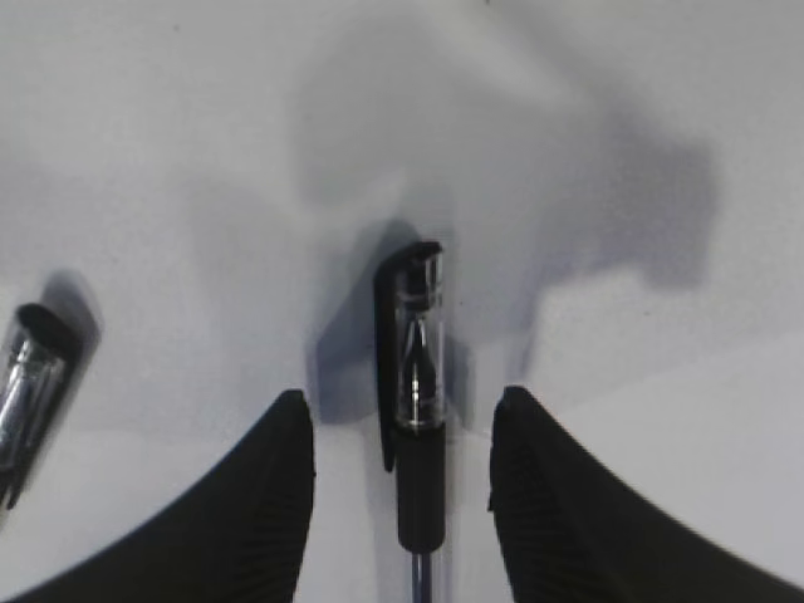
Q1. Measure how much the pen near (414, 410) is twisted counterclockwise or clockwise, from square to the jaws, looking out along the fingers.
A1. Counterclockwise by 3°

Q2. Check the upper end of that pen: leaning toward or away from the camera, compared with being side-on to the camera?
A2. Toward the camera

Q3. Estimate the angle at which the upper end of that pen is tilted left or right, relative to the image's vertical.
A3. Left by 3°

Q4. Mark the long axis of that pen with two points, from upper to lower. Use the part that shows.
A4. (405, 242) and (424, 602)

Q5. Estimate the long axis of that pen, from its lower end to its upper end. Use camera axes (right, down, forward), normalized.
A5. x=-0.05, y=-0.93, z=-0.36

